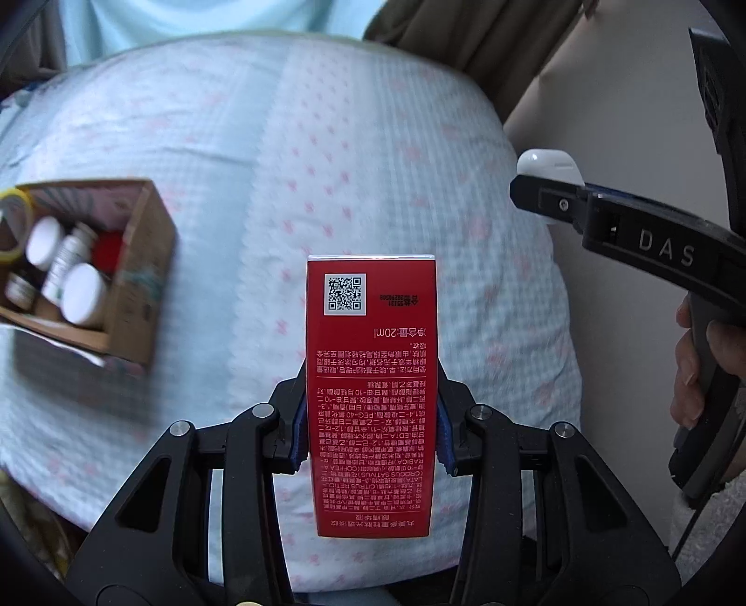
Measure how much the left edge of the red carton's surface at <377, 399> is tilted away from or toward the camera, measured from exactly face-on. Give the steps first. Normal (right, down, forward): [0.01, -0.09, -1.00]
Result: 2° toward.
